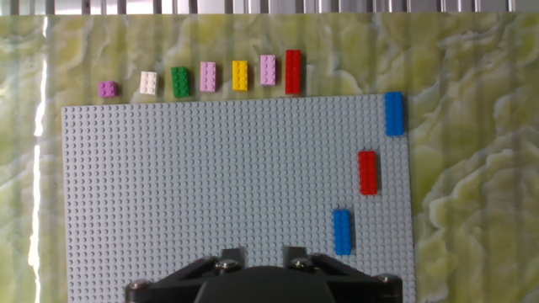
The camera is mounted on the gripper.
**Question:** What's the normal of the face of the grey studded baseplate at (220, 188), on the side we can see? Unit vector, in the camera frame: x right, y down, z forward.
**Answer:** (0.01, -0.02, -1.00)

